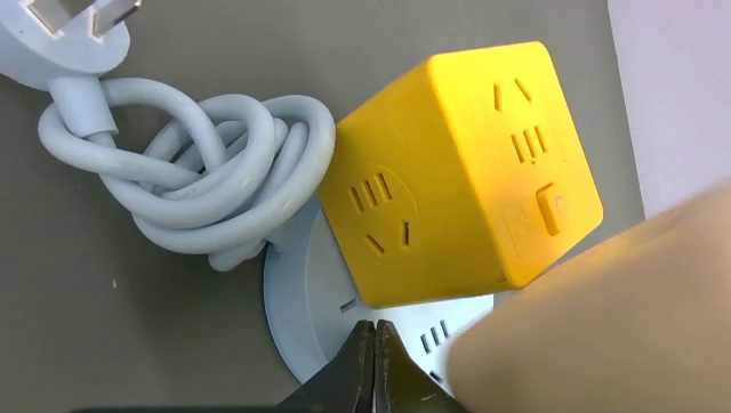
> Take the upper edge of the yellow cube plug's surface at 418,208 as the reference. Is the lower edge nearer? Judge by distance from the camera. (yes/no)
no
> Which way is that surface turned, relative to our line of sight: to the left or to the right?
left
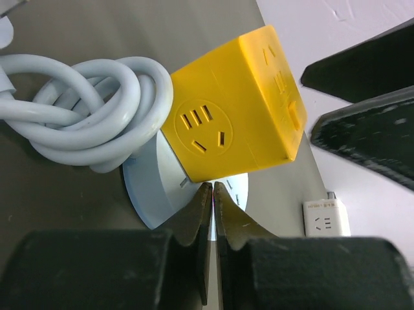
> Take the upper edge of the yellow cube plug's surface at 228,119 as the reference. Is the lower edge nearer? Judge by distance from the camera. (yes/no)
no
